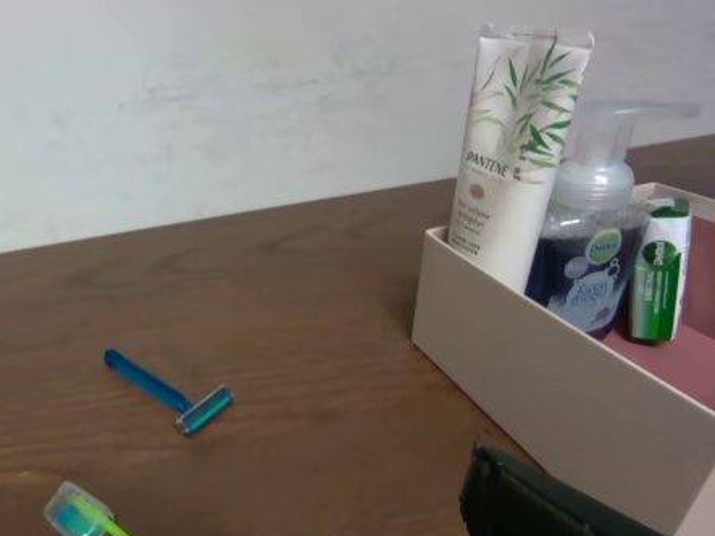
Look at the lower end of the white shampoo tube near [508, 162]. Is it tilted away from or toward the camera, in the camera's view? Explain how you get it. Ends: lower [481, 284]; upper [539, 22]
Axis, upper to lower (right, down, forward): (-0.08, 0.90, 0.42)
Result: away from the camera
